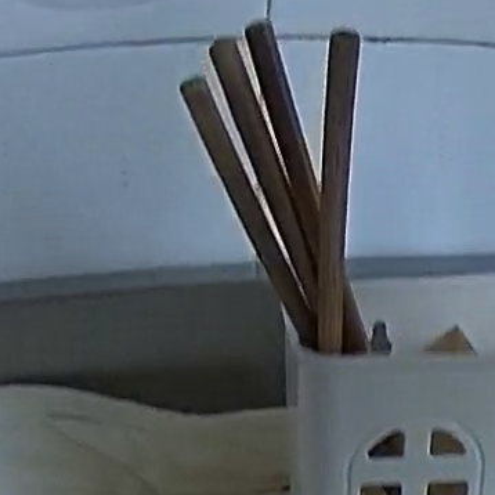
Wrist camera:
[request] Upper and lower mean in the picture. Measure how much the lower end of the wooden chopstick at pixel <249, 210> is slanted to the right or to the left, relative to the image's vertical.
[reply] 25° right
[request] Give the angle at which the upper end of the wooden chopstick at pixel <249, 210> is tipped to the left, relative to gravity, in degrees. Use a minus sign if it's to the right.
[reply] 24
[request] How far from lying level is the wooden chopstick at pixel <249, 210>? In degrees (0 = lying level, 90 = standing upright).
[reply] 63°
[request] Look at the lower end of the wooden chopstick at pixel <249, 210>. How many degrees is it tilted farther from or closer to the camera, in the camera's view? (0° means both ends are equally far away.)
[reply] 28° farther
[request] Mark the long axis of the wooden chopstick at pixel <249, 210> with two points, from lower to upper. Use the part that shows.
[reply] <314, 342> and <188, 78>
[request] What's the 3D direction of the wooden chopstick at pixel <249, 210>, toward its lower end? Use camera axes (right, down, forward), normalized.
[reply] [0.41, 0.78, 0.48]
